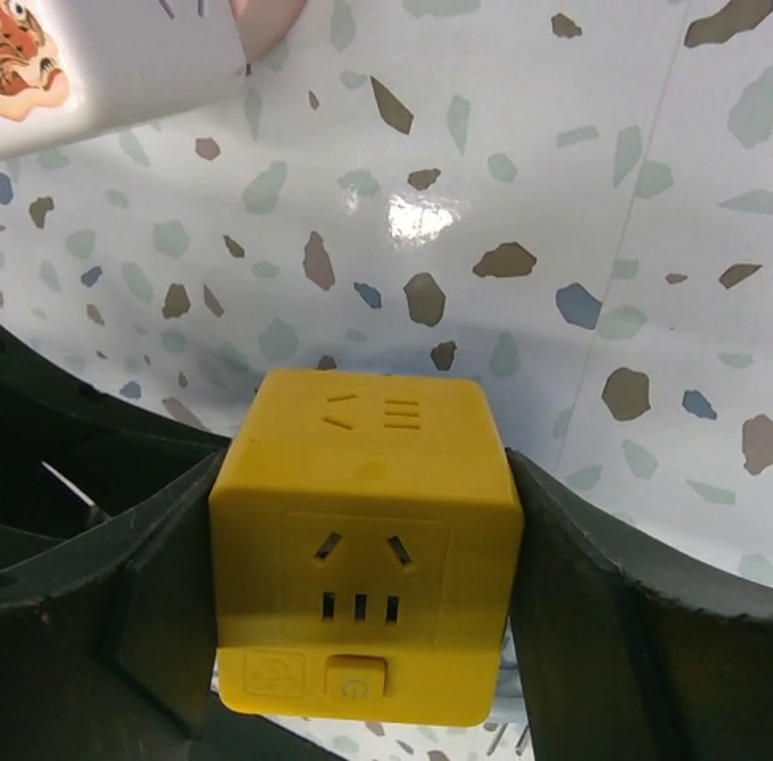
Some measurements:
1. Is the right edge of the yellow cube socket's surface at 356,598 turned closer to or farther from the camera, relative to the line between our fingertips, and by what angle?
0°
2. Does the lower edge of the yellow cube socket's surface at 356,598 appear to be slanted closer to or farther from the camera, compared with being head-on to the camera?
farther
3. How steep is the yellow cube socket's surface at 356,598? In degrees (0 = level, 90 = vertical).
27°
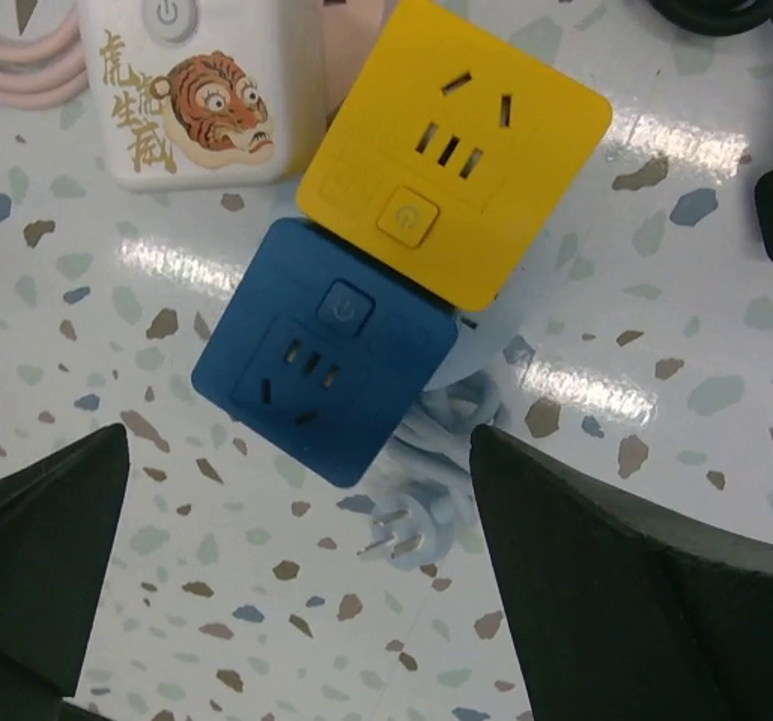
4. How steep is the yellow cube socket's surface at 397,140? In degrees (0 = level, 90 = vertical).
10°
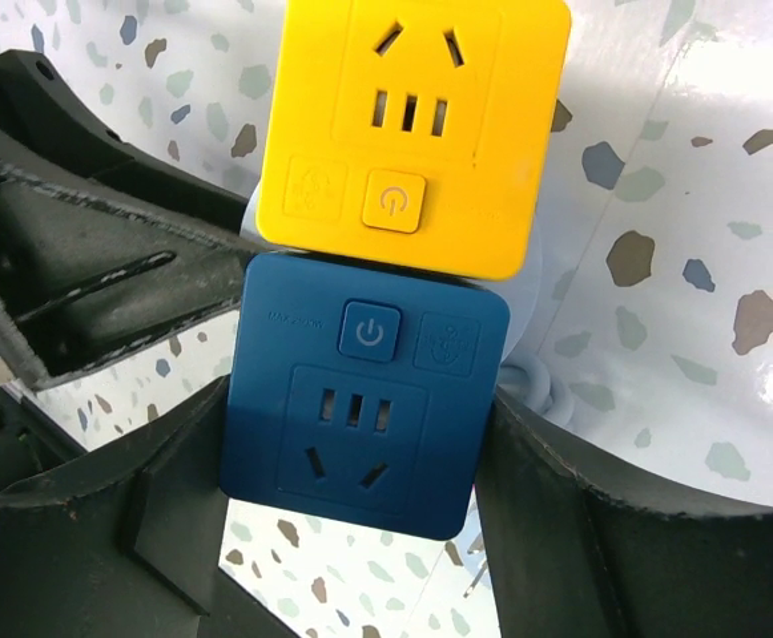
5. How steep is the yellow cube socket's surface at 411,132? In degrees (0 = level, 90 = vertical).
29°
